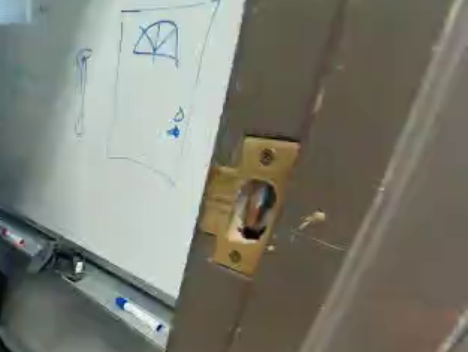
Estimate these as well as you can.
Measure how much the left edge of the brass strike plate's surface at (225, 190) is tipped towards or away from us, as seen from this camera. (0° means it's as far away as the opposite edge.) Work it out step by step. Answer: Normal (right, down, forward): [-0.60, 0.04, -0.80]
Result: 38 deg away from us
